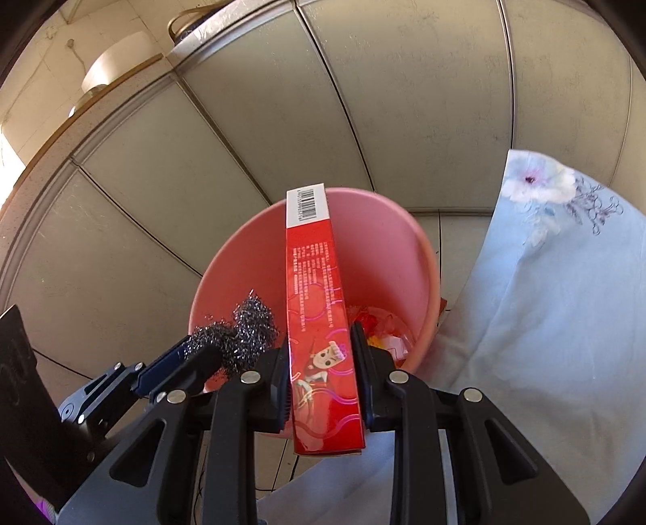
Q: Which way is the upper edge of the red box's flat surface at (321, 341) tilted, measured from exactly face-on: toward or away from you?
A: Away from me
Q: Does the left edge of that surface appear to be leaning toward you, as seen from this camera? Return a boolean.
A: False
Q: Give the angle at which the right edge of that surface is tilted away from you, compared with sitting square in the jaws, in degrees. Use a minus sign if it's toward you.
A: -10
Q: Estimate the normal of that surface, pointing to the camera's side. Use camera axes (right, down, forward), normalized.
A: x=-0.18, y=-0.59, z=-0.79
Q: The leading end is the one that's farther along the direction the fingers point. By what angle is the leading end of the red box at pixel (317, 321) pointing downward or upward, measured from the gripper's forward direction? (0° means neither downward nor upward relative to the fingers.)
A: 38° upward
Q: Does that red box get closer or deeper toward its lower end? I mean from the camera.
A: Closer
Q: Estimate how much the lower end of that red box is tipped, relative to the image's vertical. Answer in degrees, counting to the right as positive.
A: 6
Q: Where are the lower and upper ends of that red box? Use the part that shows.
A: (331, 455) and (305, 185)
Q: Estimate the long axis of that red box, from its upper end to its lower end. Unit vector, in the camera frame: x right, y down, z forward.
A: x=0.10, y=0.78, z=-0.61
